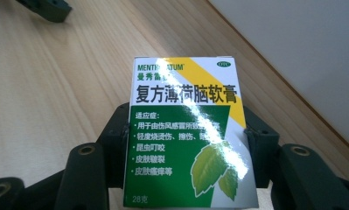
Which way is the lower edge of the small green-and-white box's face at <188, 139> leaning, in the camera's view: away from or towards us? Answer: Towards
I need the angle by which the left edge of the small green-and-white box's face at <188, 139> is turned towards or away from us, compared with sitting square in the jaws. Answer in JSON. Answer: {"direction": "away", "degrees": 2}
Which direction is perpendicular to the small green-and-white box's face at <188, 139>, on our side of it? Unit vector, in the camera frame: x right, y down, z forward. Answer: x=0.03, y=-0.41, z=-0.91
